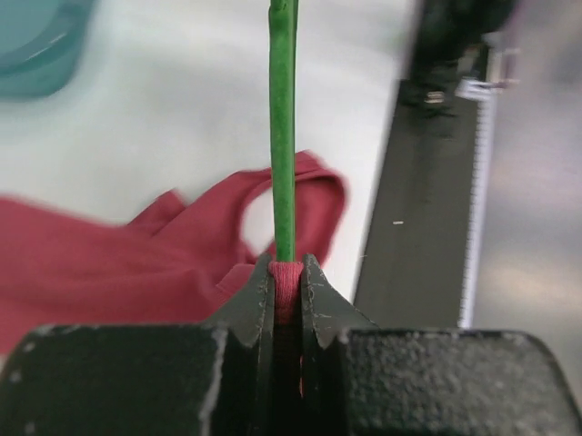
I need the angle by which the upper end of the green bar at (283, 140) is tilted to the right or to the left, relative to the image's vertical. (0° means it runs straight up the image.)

0 deg

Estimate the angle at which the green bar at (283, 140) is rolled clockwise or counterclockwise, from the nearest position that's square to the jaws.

1 deg CW

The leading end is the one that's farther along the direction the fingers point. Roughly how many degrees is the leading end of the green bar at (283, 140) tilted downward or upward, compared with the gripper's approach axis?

47 deg up

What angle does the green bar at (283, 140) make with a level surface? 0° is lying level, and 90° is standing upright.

22 deg

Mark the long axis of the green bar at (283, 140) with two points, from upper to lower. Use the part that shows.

(282, 0) and (283, 261)

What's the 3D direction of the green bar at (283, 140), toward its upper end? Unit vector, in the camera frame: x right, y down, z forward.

(0.00, -0.99, -0.12)

